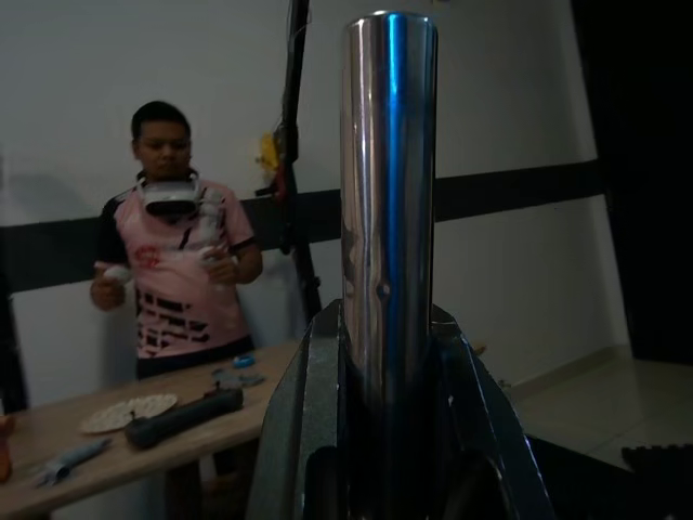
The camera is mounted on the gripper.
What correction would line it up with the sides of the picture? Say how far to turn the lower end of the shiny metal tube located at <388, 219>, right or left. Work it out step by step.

Ends: lower <384, 410>; upper <392, 12>
Result: Turn it right by 1°

